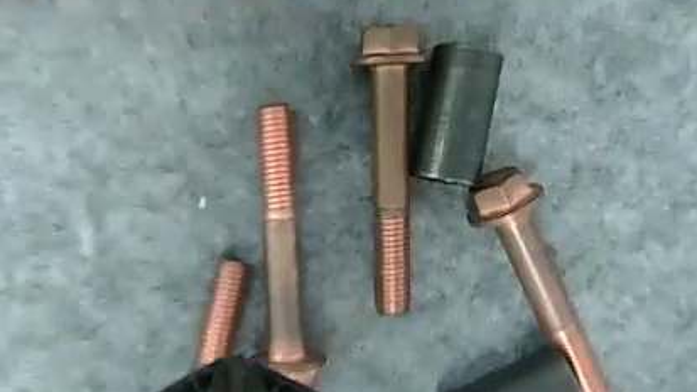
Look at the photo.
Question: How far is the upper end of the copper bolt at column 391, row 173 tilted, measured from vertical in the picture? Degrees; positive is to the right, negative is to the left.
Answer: 0

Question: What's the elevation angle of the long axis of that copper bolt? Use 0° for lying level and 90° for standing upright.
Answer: 5 degrees

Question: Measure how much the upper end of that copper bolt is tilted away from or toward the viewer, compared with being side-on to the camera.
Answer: Toward the viewer by 7 degrees

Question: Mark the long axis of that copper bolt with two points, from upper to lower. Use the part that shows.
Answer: column 391, row 26 and column 392, row 315

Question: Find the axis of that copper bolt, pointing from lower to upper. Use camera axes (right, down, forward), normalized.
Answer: x=-0.02, y=-0.99, z=-0.15

